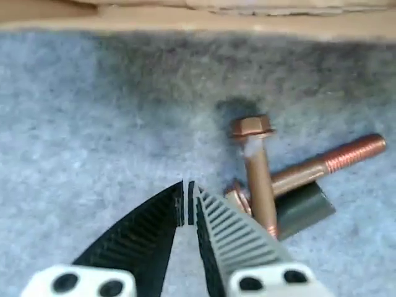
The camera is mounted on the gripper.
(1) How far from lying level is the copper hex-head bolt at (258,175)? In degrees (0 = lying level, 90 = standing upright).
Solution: 10 degrees
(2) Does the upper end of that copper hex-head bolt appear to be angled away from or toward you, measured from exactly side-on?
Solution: Toward me
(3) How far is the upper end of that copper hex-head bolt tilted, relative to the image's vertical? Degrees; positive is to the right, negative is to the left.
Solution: -9
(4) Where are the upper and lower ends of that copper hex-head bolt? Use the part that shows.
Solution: (249,117) and (268,237)
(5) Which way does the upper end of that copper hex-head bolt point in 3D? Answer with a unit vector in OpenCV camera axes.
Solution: x=-0.20, y=-0.95, z=-0.25
